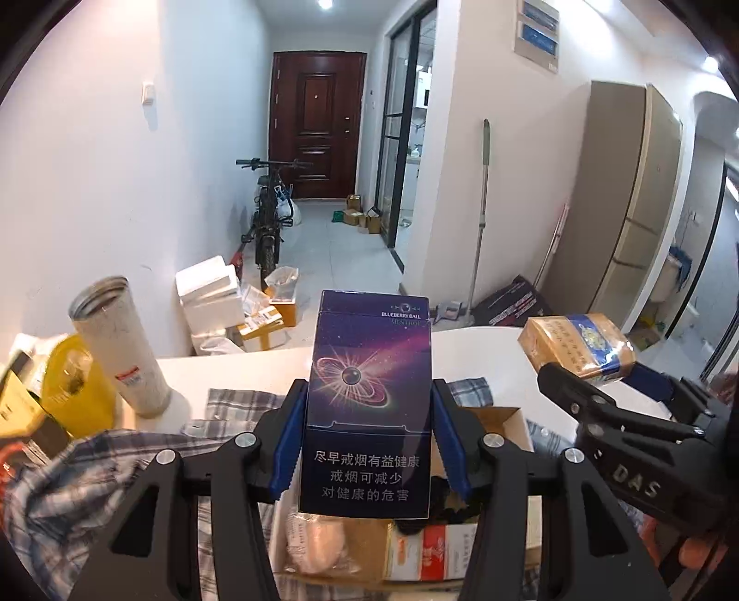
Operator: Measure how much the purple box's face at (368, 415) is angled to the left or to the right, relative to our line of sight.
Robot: 3° right.
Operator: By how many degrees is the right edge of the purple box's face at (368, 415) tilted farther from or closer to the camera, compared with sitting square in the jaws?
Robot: 2° farther.
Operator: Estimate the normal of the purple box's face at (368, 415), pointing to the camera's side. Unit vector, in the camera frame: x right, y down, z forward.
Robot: (0.05, -0.50, -0.86)
